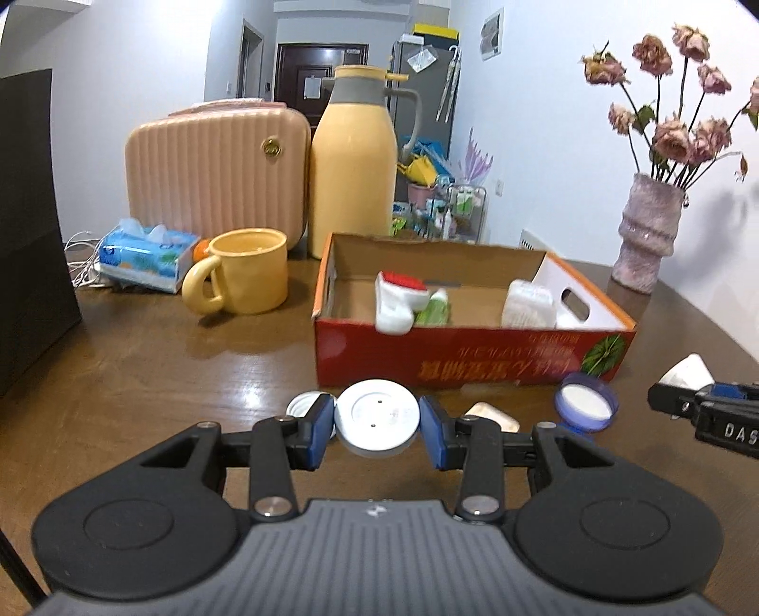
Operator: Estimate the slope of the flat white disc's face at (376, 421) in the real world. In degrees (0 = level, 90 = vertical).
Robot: 13°
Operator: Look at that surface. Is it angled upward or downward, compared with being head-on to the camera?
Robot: up
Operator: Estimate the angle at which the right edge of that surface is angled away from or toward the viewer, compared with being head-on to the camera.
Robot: away by 2°
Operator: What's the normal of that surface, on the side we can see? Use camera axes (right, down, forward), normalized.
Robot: (0.03, -0.75, -0.66)
